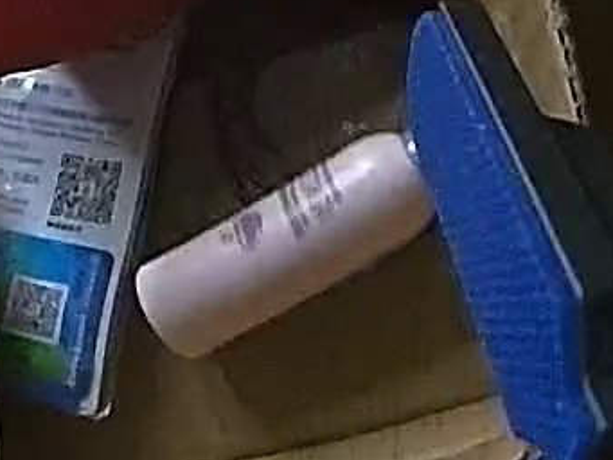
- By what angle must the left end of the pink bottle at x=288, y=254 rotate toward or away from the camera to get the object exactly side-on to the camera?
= Turn it 7 degrees toward the camera
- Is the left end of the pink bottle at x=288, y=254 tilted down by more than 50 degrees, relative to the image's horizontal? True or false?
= False
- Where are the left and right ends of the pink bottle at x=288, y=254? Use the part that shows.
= x=145, y=321 and x=428, y=181
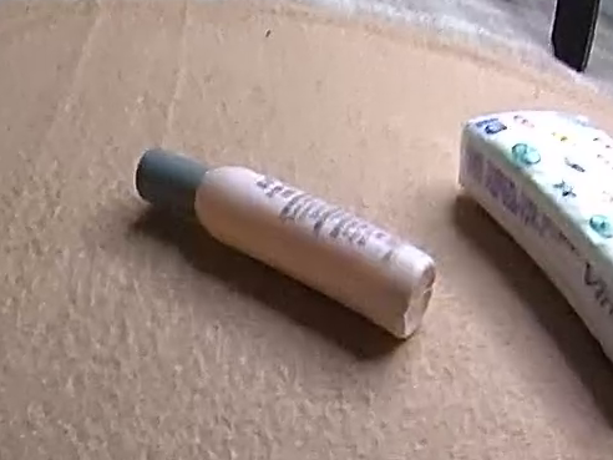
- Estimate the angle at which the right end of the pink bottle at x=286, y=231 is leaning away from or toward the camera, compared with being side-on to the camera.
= 23 degrees toward
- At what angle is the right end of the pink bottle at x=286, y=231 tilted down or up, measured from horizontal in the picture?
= 27 degrees down
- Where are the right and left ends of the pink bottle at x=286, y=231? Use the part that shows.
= x=426, y=314 and x=137, y=164
